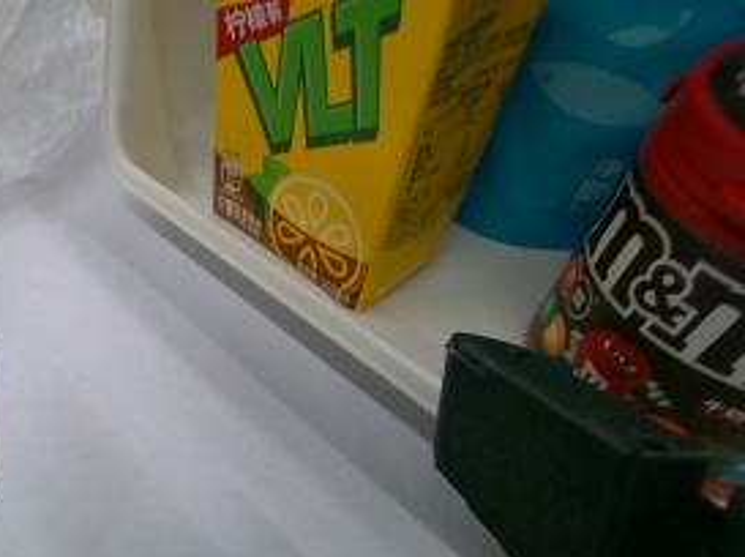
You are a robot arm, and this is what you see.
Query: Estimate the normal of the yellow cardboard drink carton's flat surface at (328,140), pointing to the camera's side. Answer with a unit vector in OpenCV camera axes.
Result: [-0.59, 0.45, -0.67]
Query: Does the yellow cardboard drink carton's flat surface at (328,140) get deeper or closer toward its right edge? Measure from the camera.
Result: Closer
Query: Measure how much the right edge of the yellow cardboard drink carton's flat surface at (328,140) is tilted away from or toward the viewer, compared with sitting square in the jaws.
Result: 51° toward the viewer
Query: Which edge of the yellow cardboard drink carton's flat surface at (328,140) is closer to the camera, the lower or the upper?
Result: The upper edge
